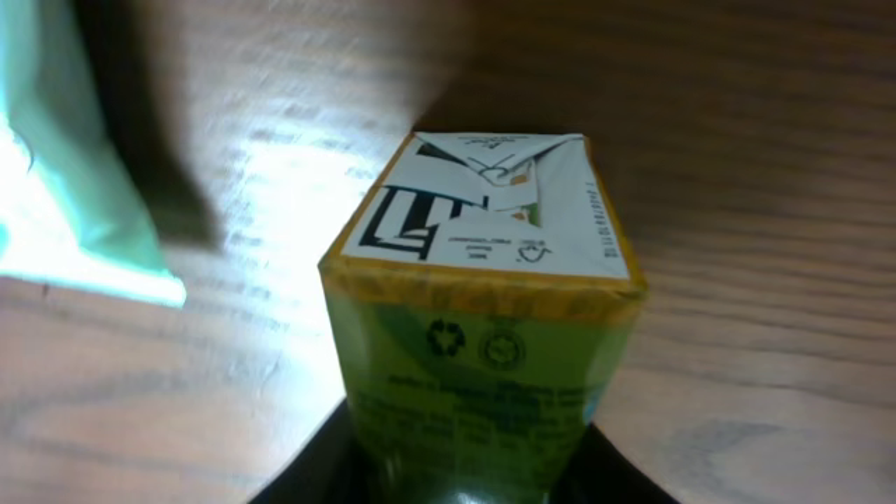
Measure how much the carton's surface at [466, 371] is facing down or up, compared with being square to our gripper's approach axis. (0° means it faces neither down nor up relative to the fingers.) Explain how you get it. Normal (right, down, forward): [-0.13, 0.45, -0.88]
Fingers: [0.00, -0.42, 0.91]
Result: Down by 2°
